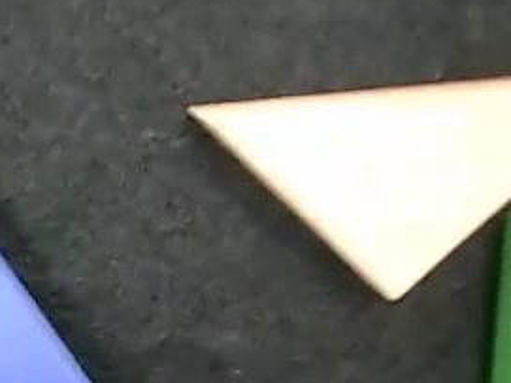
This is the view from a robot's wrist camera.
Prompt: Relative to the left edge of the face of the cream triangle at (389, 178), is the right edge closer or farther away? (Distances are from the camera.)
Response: farther away

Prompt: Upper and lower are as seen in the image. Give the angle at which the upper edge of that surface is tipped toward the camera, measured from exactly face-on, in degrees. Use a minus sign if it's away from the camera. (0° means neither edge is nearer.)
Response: 7

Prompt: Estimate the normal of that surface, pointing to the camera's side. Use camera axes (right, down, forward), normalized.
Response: x=0.31, y=0.11, z=-0.94

